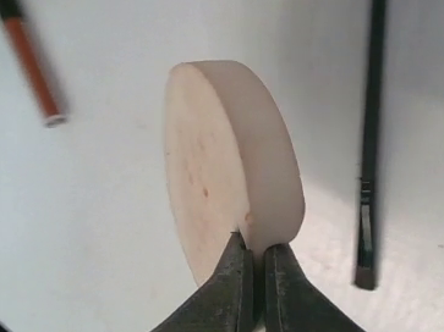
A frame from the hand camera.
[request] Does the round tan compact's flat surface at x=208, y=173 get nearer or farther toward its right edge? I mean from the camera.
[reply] Nearer.
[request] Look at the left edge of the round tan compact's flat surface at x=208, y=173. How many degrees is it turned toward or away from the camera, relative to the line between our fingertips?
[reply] 63° away from the camera.
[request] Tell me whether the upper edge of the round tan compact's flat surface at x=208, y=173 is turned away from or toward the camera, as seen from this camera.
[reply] Toward the camera.
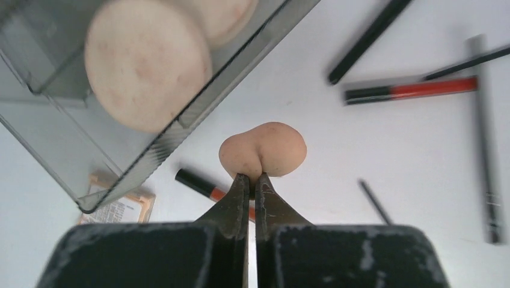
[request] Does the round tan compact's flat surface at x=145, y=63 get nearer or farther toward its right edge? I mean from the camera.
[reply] Nearer.
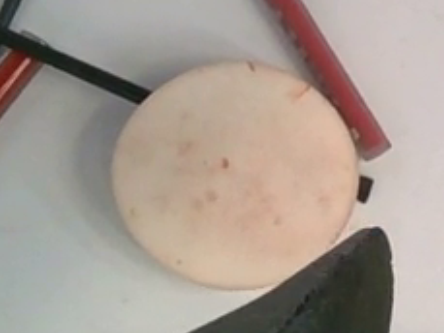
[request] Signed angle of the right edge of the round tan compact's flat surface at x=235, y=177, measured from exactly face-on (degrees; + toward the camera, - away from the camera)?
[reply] 2
